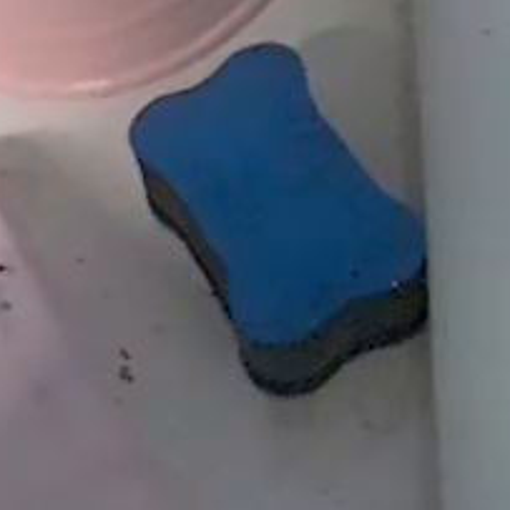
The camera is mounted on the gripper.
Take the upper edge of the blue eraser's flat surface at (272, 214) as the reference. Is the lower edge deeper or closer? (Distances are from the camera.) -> Closer.
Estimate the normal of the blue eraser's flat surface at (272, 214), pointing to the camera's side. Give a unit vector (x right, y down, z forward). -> (-0.20, -0.59, -0.78)
